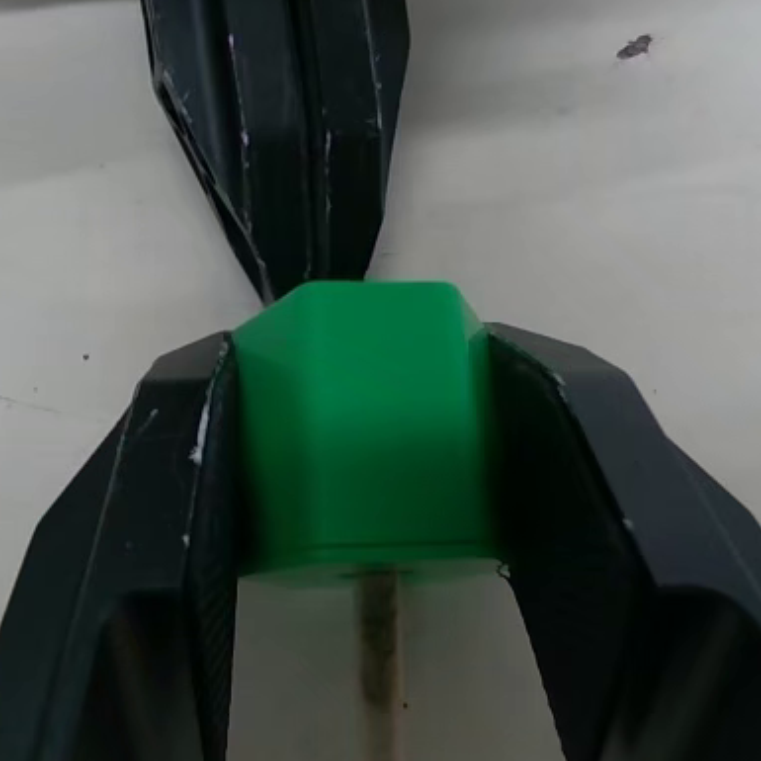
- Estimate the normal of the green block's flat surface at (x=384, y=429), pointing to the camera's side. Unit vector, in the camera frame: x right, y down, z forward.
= [0.19, -0.30, -0.93]
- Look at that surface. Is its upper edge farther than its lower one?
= yes
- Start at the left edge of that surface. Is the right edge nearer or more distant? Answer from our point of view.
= more distant
